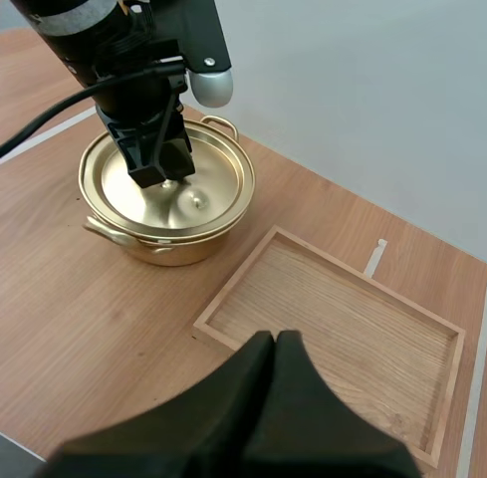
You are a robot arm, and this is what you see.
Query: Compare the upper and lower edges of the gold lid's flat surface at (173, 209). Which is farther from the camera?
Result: Upper.
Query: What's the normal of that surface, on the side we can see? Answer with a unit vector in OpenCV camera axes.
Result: [0.12, -0.60, -0.79]
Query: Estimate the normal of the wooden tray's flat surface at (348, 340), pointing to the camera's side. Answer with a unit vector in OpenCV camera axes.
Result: [0.11, -0.61, -0.79]
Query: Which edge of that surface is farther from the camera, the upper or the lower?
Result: Upper.
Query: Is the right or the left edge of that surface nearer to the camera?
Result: Left.
